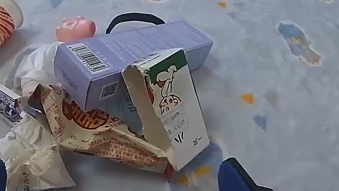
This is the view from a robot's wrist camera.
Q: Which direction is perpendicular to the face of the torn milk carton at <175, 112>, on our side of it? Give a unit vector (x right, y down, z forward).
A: [0.66, 0.09, -0.75]
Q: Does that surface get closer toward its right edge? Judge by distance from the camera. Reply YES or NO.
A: NO
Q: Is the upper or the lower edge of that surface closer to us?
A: The upper edge.
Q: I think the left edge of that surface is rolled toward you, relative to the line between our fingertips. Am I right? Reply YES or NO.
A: YES
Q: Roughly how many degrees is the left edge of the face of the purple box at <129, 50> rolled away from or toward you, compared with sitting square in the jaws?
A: Toward me by 13°.
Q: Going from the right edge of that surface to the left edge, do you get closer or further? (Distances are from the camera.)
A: Closer.
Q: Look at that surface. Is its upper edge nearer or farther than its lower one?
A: Farther.
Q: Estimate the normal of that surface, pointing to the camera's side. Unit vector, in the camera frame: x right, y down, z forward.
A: [0.36, -0.71, -0.61]
